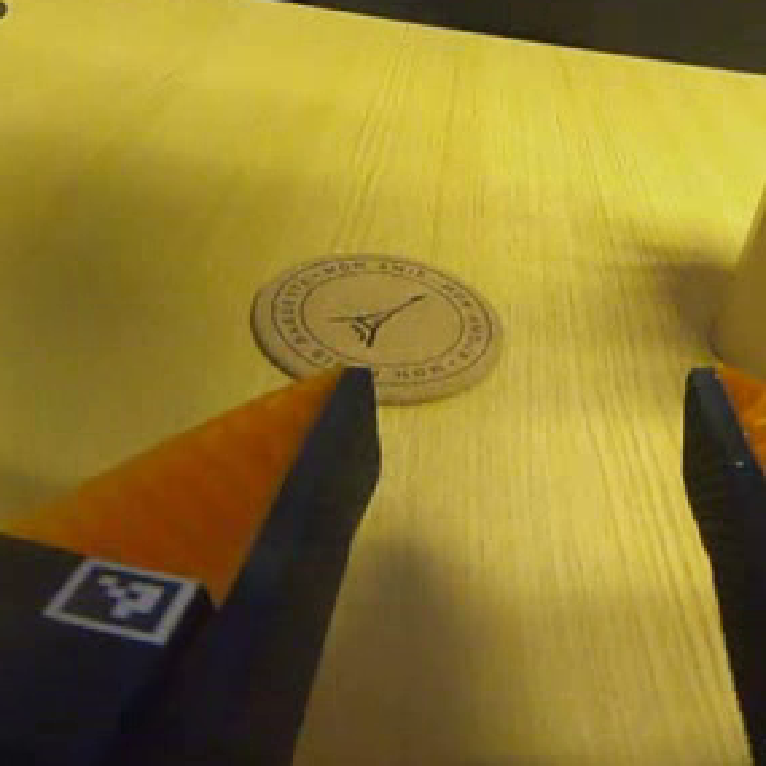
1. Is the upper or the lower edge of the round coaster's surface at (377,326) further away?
The upper edge.
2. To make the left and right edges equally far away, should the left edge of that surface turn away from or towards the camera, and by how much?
Turn it 9° away from the camera.
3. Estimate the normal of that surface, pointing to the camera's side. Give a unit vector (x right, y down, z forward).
[0.10, -0.66, -0.74]
